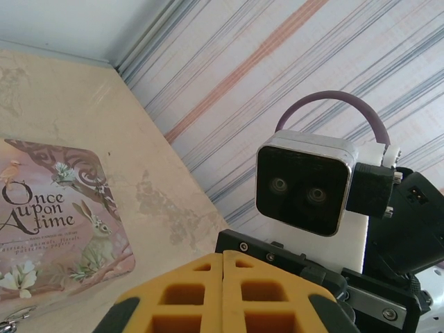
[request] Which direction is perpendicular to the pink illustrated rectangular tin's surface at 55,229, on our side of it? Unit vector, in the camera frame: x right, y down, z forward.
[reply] x=0.72, y=-0.56, z=-0.40
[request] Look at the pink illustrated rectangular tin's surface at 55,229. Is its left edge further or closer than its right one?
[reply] Closer
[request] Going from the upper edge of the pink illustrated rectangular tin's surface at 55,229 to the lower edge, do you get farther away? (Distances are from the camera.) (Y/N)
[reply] N
